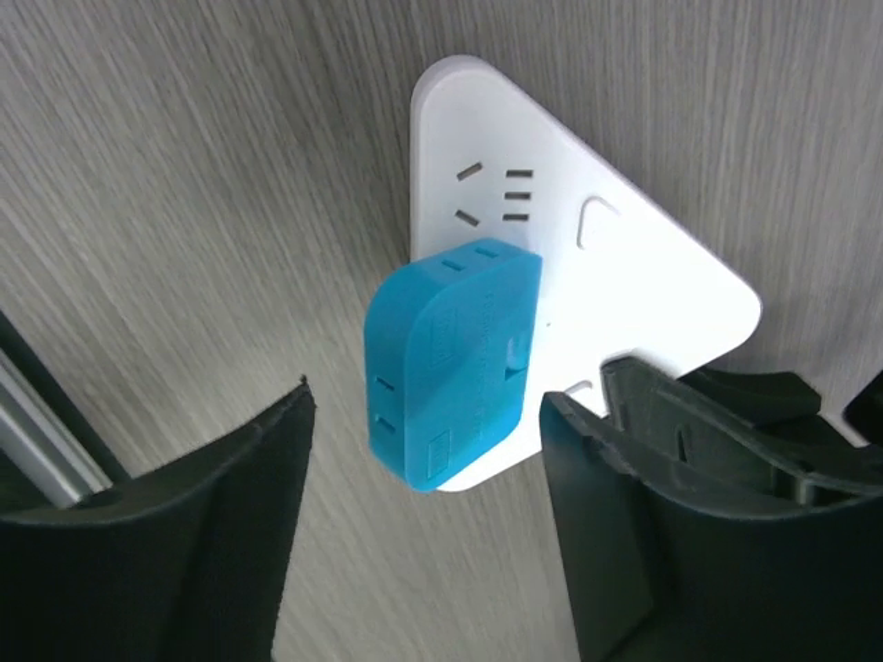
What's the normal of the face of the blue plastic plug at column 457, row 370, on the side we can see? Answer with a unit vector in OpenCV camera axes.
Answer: x=0.70, y=0.35, z=-0.63
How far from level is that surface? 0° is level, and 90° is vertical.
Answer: 30 degrees.
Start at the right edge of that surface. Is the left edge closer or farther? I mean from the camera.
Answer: Closer.
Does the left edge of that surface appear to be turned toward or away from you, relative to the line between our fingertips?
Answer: Toward me.
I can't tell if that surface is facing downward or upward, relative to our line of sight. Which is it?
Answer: Downward.
